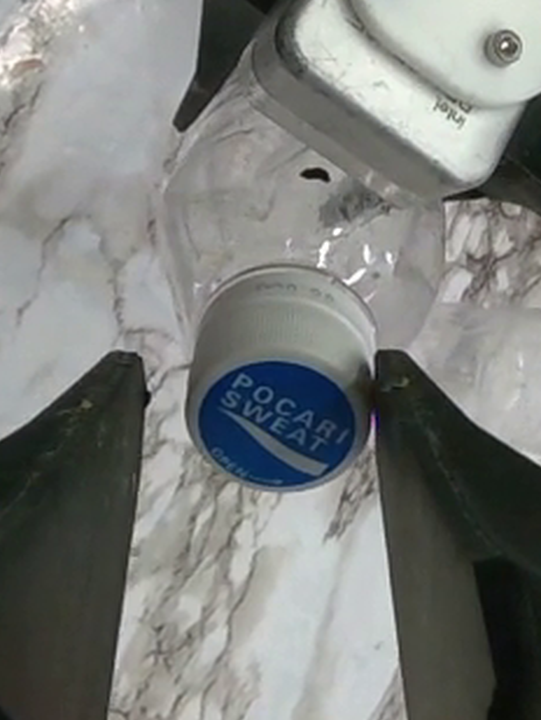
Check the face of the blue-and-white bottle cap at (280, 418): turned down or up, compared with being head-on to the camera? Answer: down
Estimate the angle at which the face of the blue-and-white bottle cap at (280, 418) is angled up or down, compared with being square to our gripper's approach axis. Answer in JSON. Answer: {"direction": "up", "degrees": 22}
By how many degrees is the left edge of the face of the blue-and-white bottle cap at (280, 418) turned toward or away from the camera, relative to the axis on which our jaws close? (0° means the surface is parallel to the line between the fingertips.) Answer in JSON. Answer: {"direction": "away", "degrees": 8}
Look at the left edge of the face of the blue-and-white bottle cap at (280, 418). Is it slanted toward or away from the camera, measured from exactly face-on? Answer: away
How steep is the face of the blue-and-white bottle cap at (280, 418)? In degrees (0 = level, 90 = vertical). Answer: 51 deg
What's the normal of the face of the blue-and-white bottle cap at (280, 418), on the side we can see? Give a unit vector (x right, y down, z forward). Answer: x=-0.16, y=0.57, z=-0.81
